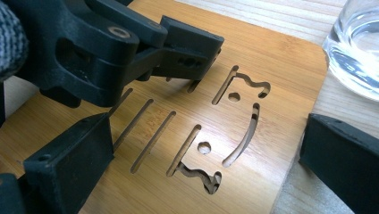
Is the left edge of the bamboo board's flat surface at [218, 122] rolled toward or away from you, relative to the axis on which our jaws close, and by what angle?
9° away
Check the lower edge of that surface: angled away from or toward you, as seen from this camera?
toward
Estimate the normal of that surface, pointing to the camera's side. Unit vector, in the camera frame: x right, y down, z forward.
[-0.14, -0.41, -0.90]
